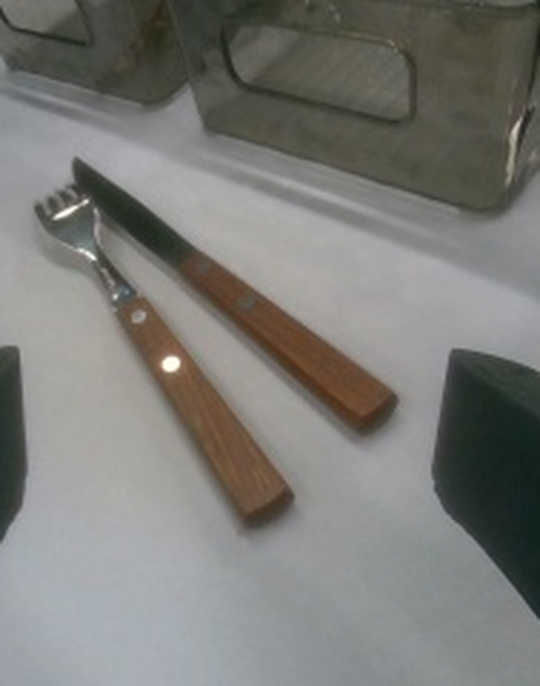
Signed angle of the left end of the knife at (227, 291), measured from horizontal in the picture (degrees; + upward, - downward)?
39
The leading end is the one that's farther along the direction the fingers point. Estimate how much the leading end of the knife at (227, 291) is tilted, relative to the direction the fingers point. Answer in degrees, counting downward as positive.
-22
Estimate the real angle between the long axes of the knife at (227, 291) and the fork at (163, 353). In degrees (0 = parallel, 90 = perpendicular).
7 deg.
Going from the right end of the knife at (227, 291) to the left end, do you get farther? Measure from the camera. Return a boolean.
True
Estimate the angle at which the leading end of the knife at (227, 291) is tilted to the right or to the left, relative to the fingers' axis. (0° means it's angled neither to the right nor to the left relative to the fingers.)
35 deg left.
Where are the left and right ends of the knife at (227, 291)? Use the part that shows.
(69, 166) and (385, 418)
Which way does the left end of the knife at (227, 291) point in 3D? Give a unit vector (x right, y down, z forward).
x=-0.64, y=-0.54, z=0.54
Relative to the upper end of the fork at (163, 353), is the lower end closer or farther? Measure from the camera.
Closer.
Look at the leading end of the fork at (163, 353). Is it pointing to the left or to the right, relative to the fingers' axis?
Left.
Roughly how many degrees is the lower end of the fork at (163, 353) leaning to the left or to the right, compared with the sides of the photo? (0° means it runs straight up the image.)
35 deg right.
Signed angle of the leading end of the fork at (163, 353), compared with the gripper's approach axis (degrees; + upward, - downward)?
26
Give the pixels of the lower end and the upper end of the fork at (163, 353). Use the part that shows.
(277, 513) and (50, 194)
